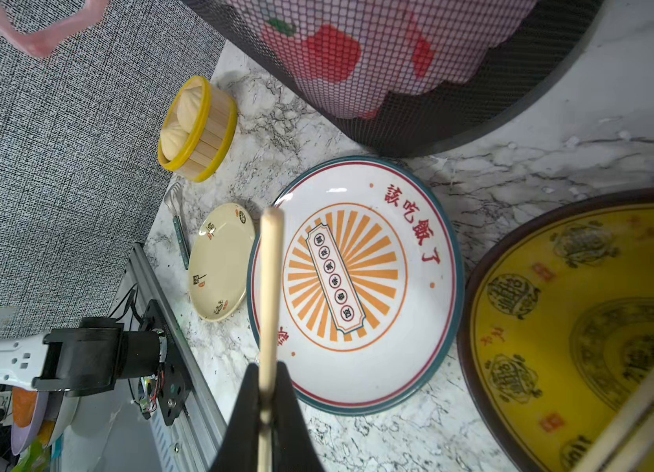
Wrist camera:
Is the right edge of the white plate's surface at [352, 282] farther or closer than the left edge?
closer
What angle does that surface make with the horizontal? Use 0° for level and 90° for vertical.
1 deg
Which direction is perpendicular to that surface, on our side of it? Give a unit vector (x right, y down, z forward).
[-0.55, -0.24, -0.80]
